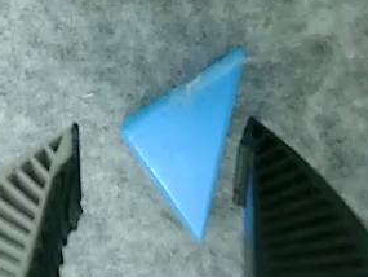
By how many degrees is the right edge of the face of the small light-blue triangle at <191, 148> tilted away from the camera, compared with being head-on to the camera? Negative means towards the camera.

2

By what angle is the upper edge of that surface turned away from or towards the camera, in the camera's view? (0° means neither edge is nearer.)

towards the camera by 20°

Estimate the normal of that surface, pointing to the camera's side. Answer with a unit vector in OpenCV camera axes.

(0.02, 0.33, -0.95)

